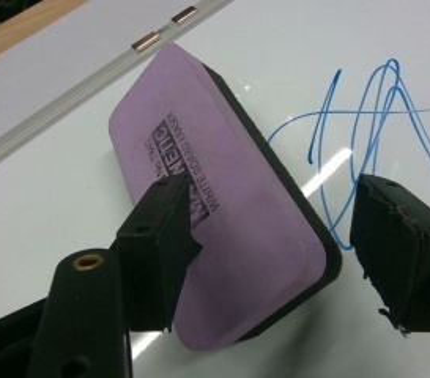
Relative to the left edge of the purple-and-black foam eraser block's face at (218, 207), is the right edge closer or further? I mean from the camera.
closer
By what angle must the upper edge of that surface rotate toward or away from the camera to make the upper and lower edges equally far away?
turn it toward the camera by 9 deg
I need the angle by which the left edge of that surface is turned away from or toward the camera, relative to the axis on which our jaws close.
away by 38 deg
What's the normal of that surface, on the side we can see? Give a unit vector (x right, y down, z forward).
(-0.67, -0.16, -0.73)
